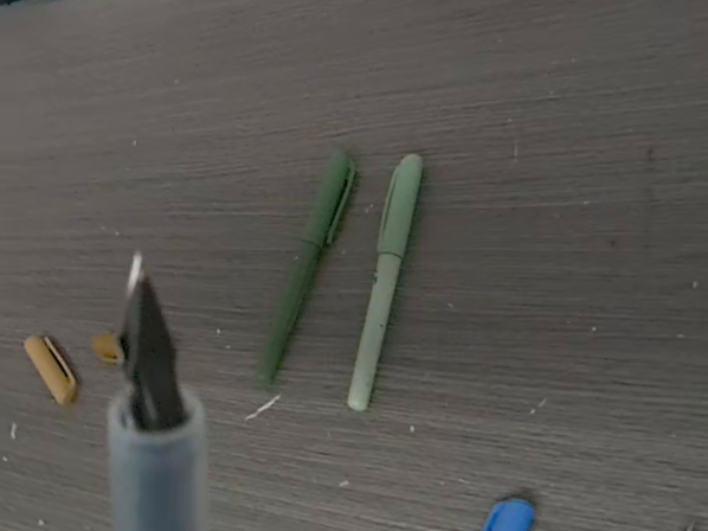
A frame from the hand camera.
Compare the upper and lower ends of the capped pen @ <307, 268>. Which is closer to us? The lower end.
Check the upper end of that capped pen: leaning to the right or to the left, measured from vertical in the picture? To the right.
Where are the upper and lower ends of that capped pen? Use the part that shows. <351, 151> and <262, 384>
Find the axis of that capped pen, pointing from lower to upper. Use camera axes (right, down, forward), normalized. (0.35, -0.90, 0.27)
